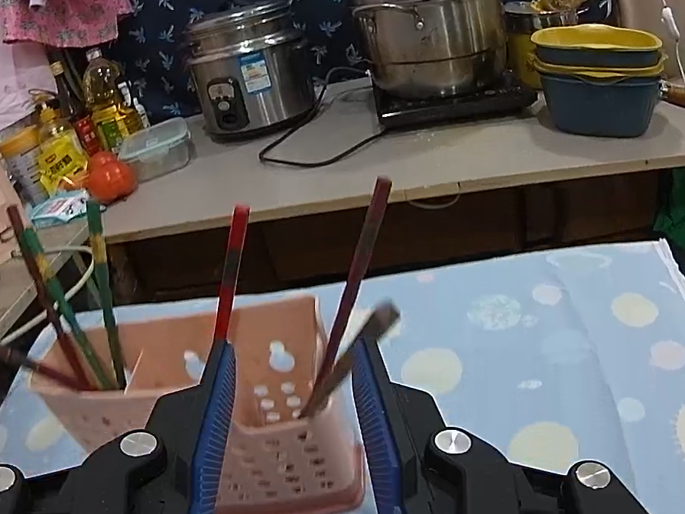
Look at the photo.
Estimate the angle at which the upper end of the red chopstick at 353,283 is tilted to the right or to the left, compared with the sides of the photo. Right by 18 deg.
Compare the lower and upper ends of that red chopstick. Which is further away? Lower.
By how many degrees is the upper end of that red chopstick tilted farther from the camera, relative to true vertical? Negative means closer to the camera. 13
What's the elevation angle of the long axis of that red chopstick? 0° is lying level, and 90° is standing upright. 58 deg.
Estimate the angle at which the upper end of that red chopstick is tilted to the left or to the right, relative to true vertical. Right by 30 deg.
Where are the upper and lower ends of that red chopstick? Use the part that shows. 386,177 and 318,388
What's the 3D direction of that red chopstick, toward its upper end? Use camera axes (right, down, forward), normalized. [0.28, -0.92, -0.29]
